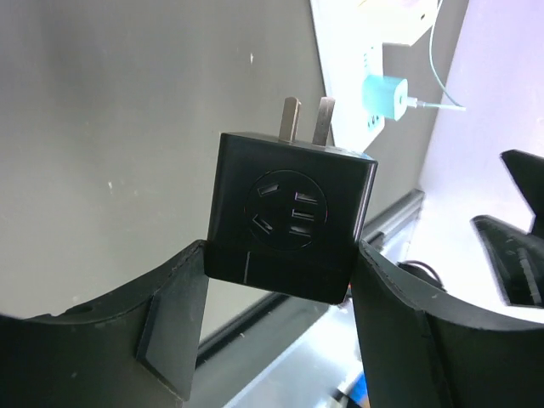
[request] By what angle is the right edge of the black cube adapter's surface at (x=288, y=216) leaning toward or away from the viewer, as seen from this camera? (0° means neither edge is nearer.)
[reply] 4° toward the viewer.
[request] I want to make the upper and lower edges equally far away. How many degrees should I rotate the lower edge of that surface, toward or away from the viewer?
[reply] Turn it 15° toward the viewer.
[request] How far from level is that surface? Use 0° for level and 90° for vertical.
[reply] 55°.
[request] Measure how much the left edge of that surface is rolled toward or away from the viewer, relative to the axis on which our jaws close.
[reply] 5° away from the viewer.
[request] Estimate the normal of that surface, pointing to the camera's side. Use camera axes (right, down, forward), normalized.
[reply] x=-0.12, y=0.22, z=-0.97
